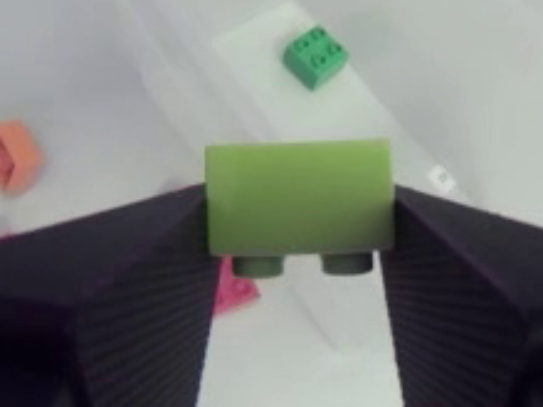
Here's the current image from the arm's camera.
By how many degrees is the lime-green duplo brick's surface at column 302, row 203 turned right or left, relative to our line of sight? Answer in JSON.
{"direction": "left", "degrees": 2}

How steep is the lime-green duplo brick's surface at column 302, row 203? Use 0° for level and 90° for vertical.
32°

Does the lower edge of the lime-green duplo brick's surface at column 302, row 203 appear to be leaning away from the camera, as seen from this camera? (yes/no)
yes

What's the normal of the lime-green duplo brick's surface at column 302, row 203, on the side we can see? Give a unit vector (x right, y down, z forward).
[-0.08, 0.17, -0.98]

